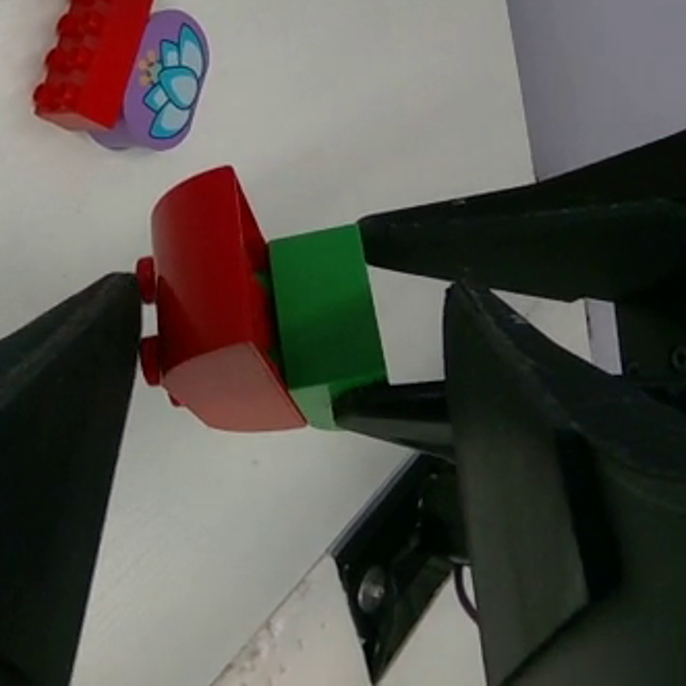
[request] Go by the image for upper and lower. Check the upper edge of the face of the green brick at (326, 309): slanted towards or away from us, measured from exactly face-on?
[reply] away
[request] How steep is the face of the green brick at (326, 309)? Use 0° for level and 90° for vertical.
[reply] 60 degrees
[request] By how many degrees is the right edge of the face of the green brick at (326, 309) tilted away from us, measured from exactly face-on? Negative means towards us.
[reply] -3
